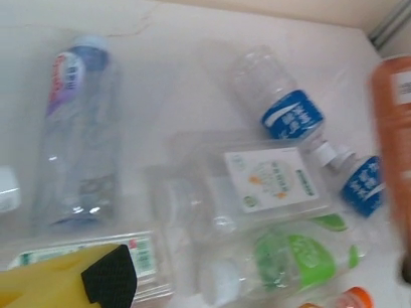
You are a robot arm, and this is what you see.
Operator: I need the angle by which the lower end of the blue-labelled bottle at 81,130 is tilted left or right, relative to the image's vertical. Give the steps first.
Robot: Ends: lower 75,229; upper 87,34
Result: Left by 4 degrees
